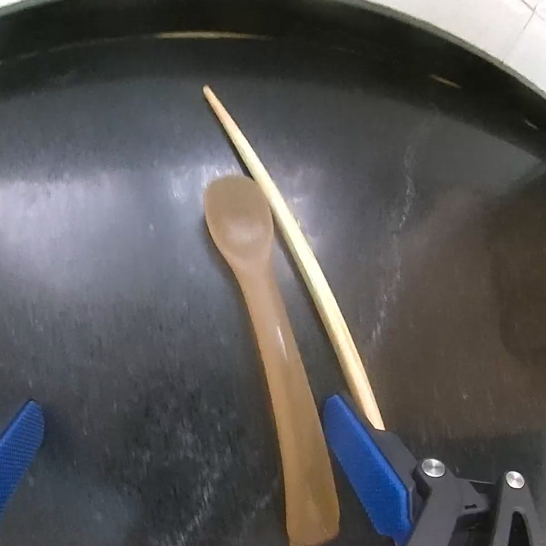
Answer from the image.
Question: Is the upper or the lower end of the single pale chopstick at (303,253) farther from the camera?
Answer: The upper end.

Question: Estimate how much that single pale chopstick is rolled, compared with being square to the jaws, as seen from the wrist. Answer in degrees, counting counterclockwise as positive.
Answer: 23

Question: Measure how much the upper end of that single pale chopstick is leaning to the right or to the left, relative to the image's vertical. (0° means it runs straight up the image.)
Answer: 26 degrees to the left.

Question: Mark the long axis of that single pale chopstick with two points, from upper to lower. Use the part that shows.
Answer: (204,87) and (375,432)

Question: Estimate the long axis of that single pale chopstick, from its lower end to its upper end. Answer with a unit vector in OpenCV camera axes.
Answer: x=-0.41, y=-0.88, z=0.24

